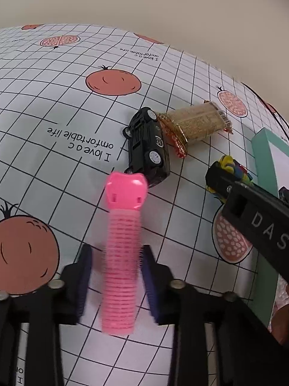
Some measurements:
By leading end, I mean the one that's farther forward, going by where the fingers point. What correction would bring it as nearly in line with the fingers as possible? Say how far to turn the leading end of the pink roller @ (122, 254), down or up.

turn it 60 deg down

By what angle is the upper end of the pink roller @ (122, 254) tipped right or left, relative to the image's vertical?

3 deg right

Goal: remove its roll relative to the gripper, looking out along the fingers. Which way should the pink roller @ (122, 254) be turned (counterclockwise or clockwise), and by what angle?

turn it 3 deg counterclockwise

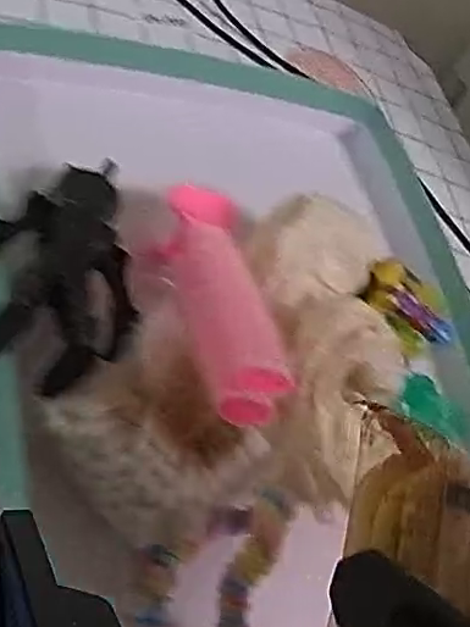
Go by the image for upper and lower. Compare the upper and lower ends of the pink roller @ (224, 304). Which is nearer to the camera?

the lower end

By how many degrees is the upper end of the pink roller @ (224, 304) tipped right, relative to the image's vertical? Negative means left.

-17

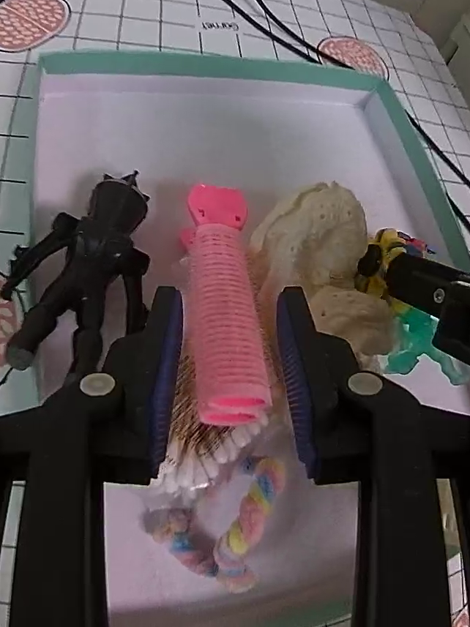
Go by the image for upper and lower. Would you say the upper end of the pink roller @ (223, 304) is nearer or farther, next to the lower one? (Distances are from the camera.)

farther

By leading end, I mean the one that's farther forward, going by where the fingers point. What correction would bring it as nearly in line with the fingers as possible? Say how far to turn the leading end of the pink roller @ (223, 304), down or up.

turn it 21 deg down

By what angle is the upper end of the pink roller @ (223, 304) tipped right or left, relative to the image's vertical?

6 deg left

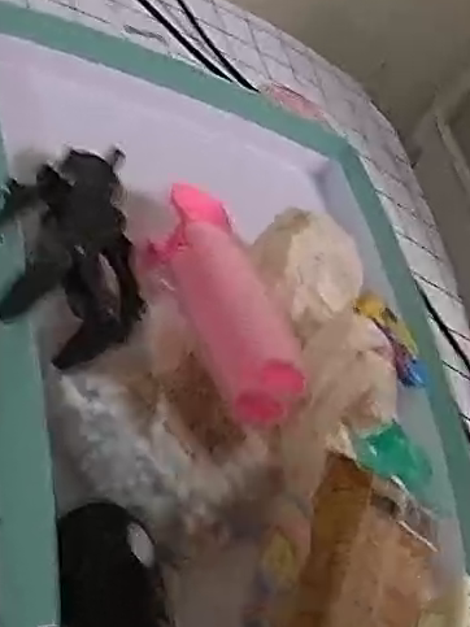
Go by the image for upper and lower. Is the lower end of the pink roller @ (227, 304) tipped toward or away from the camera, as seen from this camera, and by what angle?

54 deg toward the camera

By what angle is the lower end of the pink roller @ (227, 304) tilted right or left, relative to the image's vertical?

24 deg right

